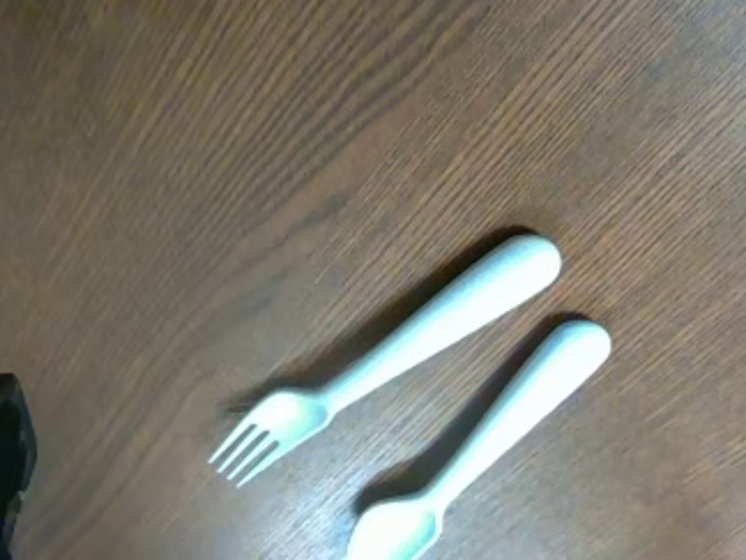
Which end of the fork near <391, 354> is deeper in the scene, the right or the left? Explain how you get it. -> Ends: right <556, 246>; left <214, 469>
Axis, left to right (right, down, forward): (0.72, -0.50, -0.48)
Result: The left end
